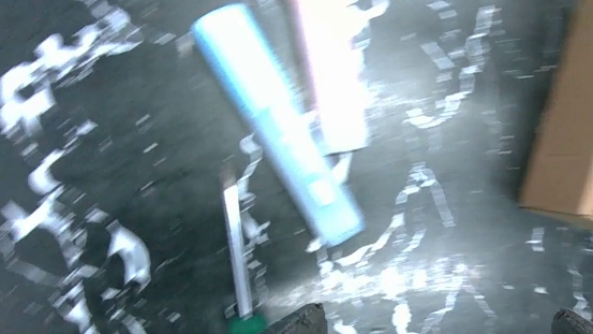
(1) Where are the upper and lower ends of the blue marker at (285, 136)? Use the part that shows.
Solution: (213, 11) and (345, 240)
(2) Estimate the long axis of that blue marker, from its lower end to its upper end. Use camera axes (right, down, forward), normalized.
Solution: (-0.49, -0.87, -0.07)
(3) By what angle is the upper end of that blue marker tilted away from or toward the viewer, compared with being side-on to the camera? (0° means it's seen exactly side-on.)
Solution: Toward by 1°.
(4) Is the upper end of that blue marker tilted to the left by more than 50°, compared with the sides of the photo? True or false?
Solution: False.
